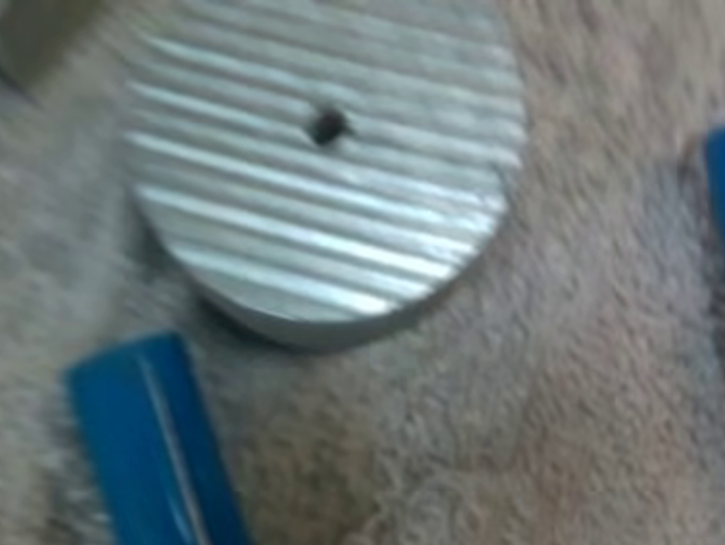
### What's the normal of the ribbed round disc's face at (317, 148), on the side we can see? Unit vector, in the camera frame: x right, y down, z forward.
(0.02, -0.22, -0.97)

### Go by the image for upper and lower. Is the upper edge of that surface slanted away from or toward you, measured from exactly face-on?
Away.

